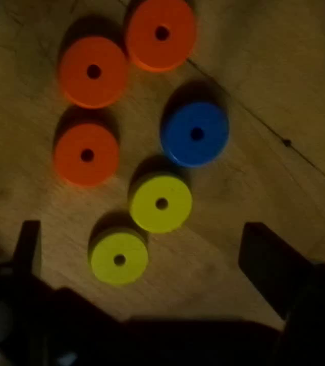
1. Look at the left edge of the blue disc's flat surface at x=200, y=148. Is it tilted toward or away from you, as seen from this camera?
toward
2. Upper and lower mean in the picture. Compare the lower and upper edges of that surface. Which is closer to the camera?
upper
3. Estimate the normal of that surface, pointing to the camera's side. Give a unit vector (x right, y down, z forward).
x=0.27, y=0.29, z=-0.92
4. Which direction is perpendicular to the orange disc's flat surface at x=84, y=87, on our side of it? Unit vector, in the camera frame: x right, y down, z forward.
x=0.32, y=0.29, z=-0.90
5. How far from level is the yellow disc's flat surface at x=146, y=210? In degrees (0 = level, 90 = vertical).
0 degrees
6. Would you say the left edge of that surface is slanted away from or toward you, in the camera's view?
toward
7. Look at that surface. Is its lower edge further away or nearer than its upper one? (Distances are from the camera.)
further away
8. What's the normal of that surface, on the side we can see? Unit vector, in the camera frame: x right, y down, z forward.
x=0.28, y=0.31, z=-0.91
